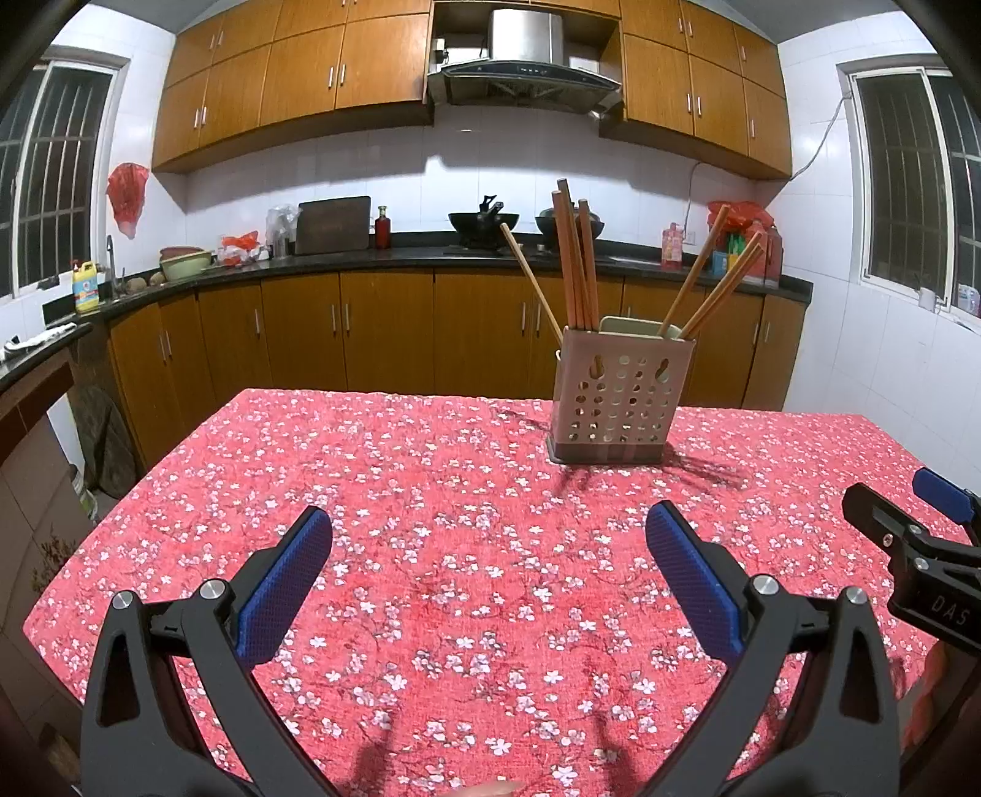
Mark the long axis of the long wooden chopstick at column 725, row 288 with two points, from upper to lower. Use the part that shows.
column 764, row 236 and column 683, row 339
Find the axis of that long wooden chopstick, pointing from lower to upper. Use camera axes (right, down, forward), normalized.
(0.40, -0.64, -0.65)
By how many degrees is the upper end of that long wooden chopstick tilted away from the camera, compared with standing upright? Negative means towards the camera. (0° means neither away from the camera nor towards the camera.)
-4
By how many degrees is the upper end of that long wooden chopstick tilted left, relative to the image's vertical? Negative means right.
-38
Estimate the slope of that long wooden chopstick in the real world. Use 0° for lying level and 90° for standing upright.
60 degrees
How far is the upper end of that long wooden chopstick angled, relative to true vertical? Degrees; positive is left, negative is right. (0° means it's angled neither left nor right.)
-29
